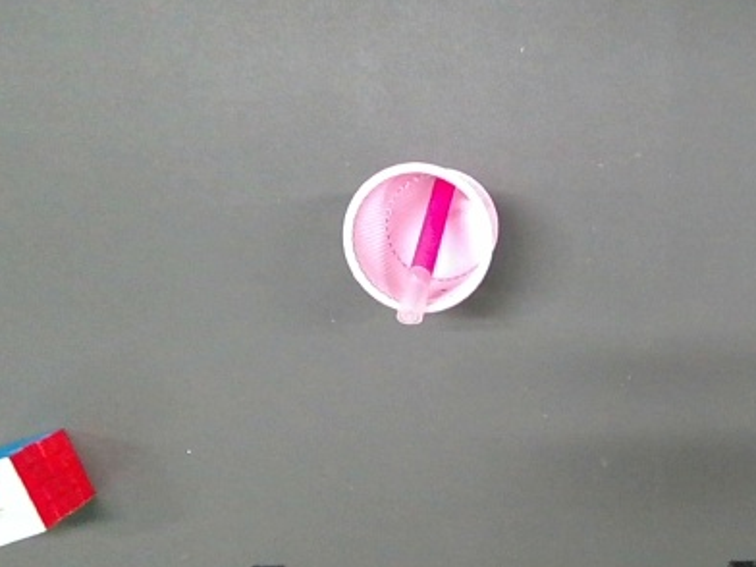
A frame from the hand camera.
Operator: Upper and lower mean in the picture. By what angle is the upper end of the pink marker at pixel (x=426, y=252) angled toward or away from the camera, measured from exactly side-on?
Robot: 39° away from the camera
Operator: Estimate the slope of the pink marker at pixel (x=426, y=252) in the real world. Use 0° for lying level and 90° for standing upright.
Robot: 47°
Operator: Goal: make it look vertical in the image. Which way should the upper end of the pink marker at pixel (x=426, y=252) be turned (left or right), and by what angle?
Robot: Turn it 15° left
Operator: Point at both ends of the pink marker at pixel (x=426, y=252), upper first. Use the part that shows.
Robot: (x=446, y=180) and (x=407, y=324)
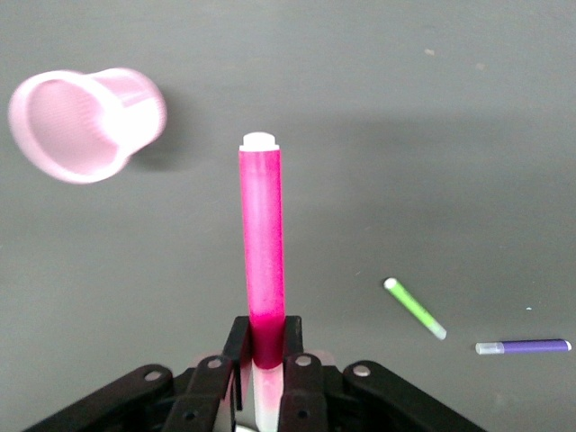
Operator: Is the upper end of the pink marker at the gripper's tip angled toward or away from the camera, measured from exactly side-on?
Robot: Toward the camera
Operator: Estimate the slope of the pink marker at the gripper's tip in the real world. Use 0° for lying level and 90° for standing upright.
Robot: 8°
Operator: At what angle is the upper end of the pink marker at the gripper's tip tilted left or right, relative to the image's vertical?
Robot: 3° left
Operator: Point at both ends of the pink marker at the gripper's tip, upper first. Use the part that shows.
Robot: (x=258, y=132) and (x=272, y=431)
